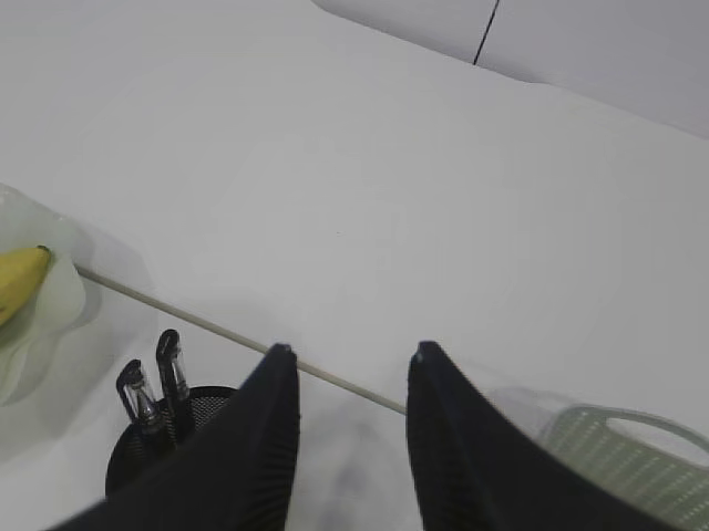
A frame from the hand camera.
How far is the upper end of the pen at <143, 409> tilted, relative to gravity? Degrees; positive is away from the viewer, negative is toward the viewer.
21
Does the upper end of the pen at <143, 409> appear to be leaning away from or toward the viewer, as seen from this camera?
toward
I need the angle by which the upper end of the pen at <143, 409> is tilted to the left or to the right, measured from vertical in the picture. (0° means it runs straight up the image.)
left by 24°
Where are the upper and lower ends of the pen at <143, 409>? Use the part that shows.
<123, 364> and <163, 455>
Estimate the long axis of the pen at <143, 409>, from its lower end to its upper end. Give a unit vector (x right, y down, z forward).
[-0.11, -0.83, -0.54]
